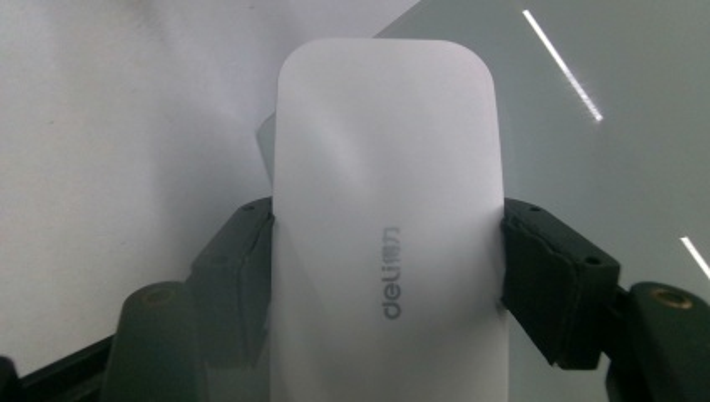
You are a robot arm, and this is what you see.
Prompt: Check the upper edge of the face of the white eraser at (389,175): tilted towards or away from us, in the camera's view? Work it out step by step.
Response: Normal (right, down, forward): [0.03, -0.22, -0.98]
Result: away

